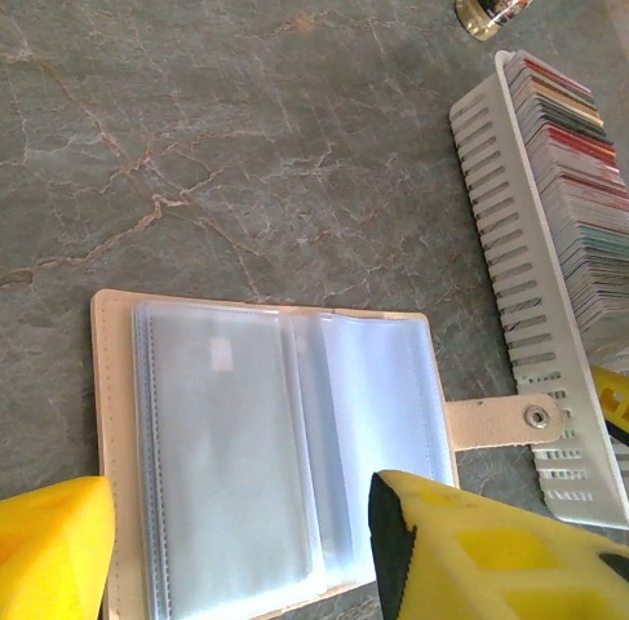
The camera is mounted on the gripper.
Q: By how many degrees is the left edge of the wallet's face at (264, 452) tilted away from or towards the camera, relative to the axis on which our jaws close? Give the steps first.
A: Normal (right, down, forward): x=0.66, y=-0.27, z=-0.70
Line between the fingertips: x=0.99, y=-0.02, z=0.13
Result: Towards by 35°.
